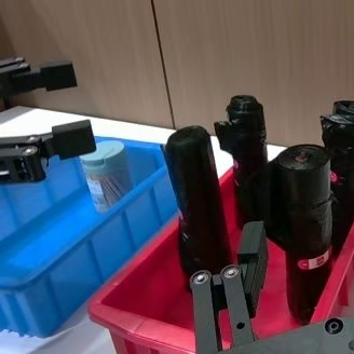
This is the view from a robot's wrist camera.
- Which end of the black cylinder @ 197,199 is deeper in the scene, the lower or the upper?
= Lower.
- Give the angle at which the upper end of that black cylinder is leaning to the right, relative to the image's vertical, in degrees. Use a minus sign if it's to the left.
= -10
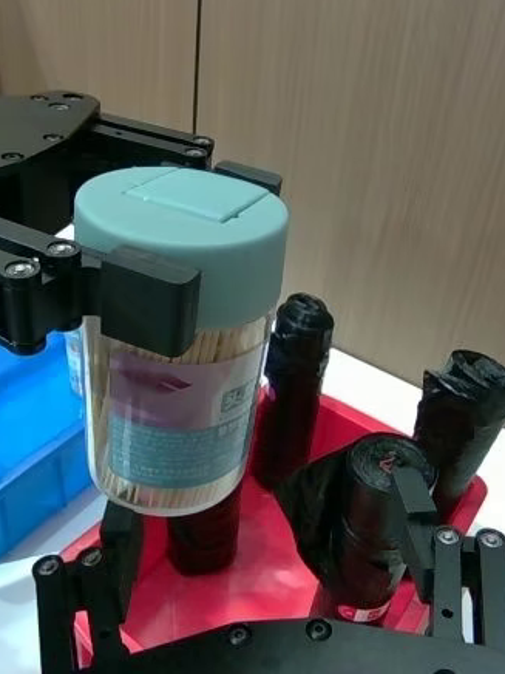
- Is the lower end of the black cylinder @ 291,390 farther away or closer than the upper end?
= Farther away.
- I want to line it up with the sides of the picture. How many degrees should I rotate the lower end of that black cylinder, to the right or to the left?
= Turn it right by 11 degrees.
